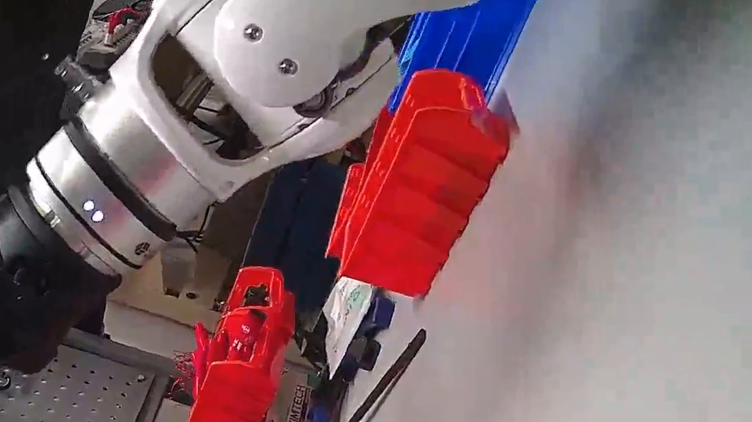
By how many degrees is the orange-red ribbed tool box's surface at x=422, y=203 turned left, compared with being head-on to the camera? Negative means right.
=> -7
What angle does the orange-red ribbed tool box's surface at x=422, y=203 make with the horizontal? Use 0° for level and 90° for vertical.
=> 84°
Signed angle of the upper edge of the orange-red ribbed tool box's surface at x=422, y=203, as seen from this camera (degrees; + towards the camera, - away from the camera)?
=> 26
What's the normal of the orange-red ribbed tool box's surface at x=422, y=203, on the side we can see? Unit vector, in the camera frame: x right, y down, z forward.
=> x=0.07, y=0.43, z=-0.90
